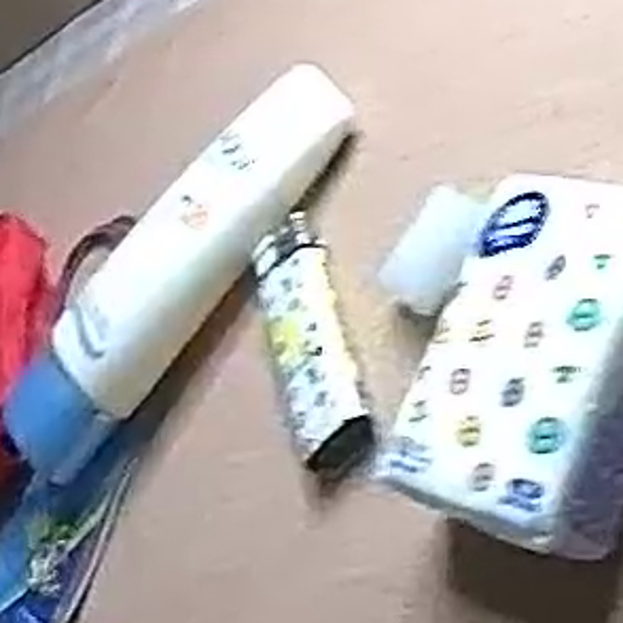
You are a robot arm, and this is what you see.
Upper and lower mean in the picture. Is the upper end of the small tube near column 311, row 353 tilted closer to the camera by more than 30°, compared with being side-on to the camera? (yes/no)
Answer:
No
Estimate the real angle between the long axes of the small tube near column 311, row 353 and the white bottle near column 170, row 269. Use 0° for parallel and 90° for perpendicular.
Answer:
73°
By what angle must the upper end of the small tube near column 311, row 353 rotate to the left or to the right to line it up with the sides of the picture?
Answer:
Turn it right by 16°
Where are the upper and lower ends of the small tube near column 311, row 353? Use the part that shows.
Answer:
column 277, row 225 and column 348, row 480
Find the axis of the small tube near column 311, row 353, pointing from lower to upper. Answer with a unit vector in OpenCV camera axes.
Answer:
x=-0.20, y=-0.68, z=0.70
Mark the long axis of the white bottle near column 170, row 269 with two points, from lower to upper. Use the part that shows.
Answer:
column 19, row 461 and column 335, row 86
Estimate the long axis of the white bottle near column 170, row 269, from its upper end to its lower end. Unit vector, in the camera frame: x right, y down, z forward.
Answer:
x=-0.68, y=0.73, z=0.10
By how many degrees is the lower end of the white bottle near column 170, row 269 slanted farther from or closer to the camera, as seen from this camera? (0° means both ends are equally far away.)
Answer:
Farther by 9°
